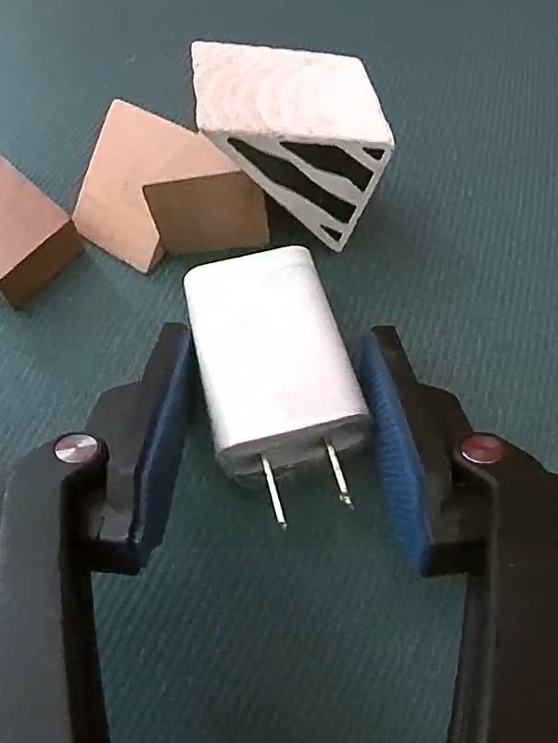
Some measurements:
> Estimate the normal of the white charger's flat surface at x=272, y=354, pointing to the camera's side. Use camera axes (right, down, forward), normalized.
(-0.05, -0.45, -0.89)
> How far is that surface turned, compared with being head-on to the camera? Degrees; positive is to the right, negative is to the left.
-4
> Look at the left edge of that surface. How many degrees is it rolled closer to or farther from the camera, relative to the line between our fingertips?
3° farther
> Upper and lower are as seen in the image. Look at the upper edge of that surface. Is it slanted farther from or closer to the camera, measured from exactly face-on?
farther
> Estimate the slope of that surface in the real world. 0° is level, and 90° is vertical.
5°
